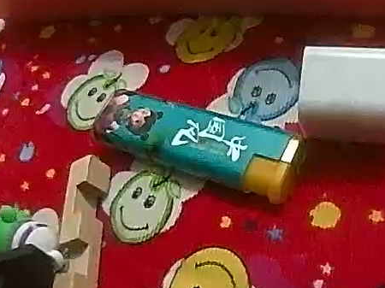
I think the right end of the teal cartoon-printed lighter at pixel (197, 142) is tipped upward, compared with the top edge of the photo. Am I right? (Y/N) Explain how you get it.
Ends: right (294, 177); left (100, 107)
Result: N

